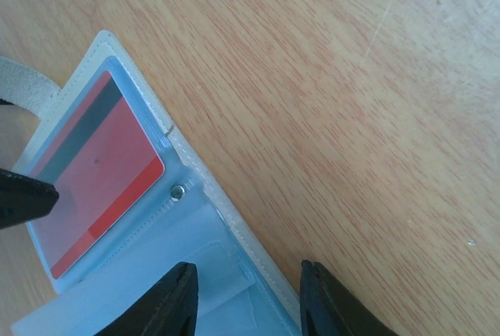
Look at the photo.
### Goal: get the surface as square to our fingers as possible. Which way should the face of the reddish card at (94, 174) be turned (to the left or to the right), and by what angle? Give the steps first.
Normal (right, down, forward): (-0.44, -0.06, -0.90)
Fingers: (0.01, -0.43, 0.90)
Result: turn it 29° to the right

